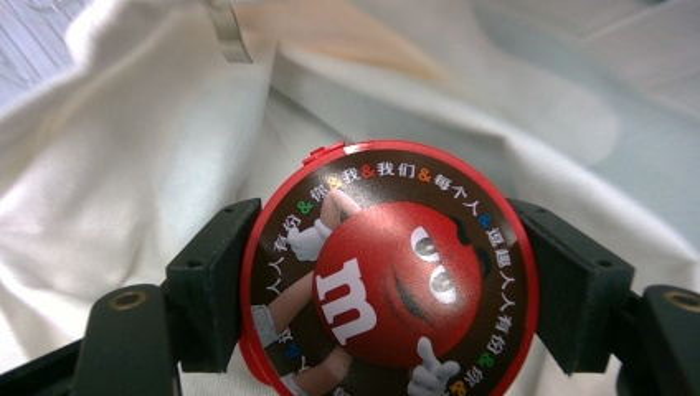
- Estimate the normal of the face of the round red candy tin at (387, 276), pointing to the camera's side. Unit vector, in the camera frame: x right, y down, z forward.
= [-0.01, -0.15, -0.99]
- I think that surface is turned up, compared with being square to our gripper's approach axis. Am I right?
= Yes.
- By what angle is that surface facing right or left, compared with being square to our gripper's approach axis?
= 1 degree left.
